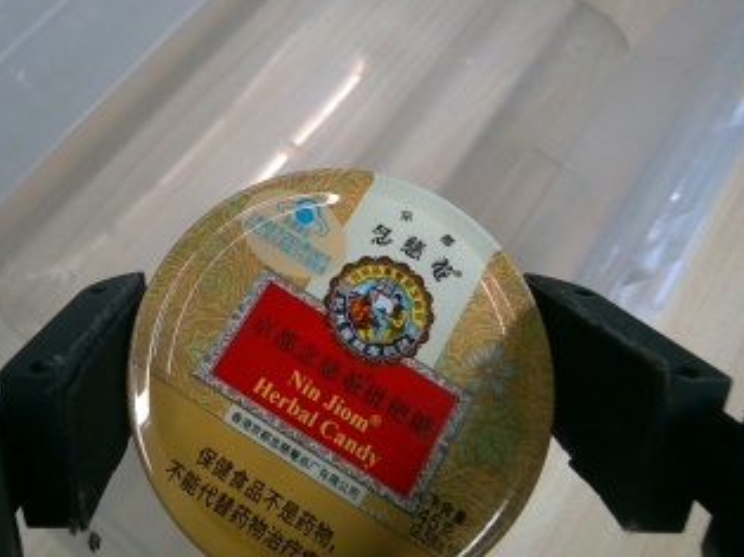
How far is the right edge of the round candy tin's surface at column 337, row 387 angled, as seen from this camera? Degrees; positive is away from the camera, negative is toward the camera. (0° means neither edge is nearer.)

6

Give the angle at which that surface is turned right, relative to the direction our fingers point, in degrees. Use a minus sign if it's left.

1

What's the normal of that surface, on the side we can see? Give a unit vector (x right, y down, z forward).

x=0.17, y=-0.14, z=-0.98

